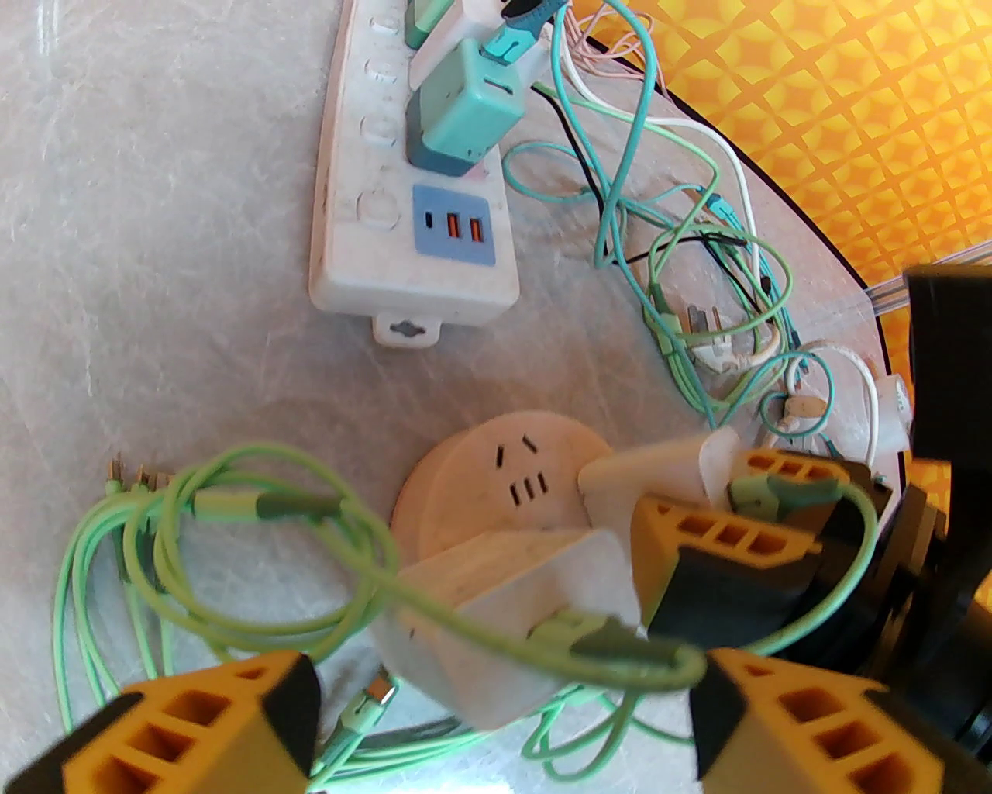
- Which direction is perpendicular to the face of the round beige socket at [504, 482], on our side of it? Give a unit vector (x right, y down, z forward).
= [0.45, -0.31, -0.84]
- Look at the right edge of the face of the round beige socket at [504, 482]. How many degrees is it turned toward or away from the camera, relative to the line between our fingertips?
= away from the camera by 23 degrees
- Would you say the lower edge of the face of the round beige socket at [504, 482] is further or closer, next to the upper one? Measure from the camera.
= closer
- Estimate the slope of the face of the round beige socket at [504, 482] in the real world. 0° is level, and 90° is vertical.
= 5 degrees
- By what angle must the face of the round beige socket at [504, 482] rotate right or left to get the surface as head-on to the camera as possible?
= turn it left by 28 degrees
